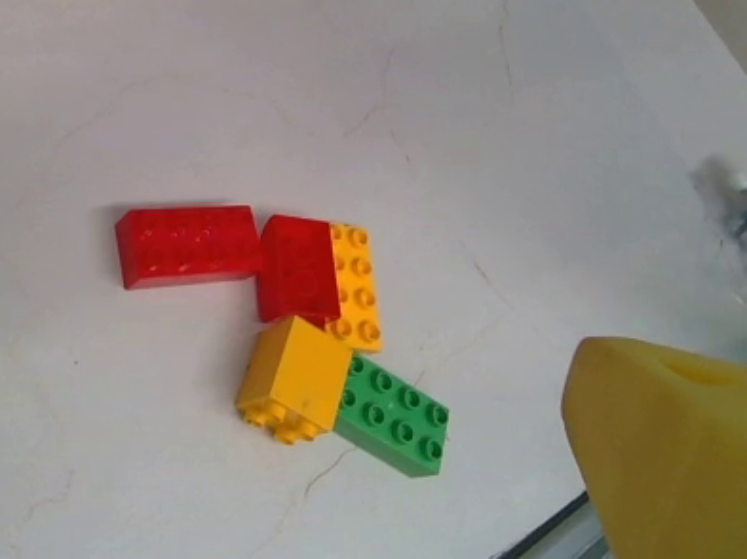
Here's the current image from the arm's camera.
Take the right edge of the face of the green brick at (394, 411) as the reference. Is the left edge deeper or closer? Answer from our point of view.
Closer.
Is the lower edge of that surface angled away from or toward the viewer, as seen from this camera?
Toward.
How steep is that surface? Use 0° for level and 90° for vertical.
3 deg.
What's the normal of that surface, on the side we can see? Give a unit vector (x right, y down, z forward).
x=0.60, y=-0.25, z=-0.76
